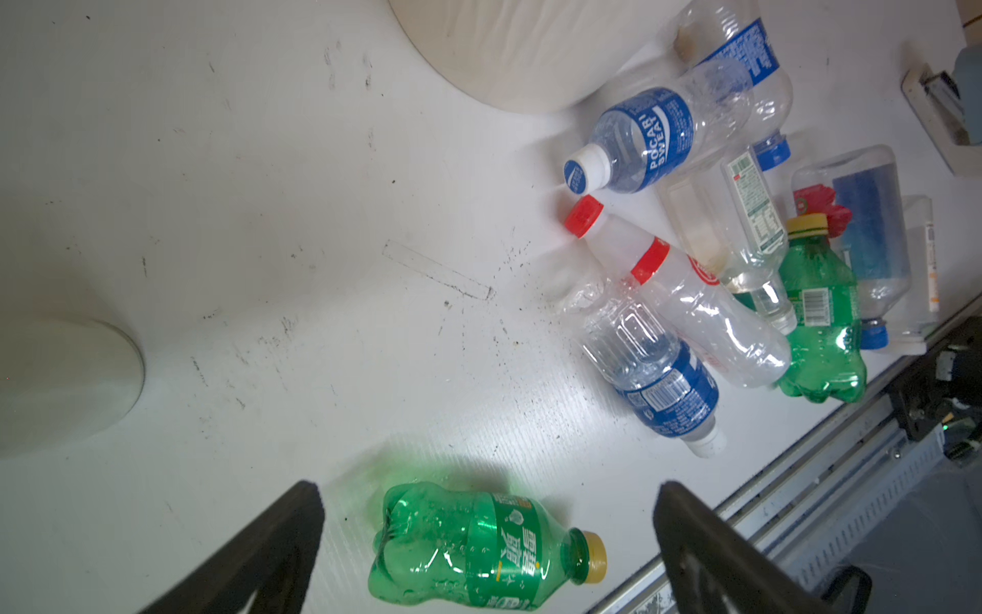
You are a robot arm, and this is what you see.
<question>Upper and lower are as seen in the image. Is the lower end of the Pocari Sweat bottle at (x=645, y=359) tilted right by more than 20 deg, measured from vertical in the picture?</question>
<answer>yes</answer>
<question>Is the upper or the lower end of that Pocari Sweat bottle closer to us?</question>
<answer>the upper end</answer>
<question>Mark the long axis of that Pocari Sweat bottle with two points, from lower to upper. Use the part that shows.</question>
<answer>(x=718, y=452) and (x=584, y=282)</answer>
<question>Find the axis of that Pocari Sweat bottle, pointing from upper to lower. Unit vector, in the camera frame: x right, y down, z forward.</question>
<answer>x=0.66, y=0.74, z=0.11</answer>
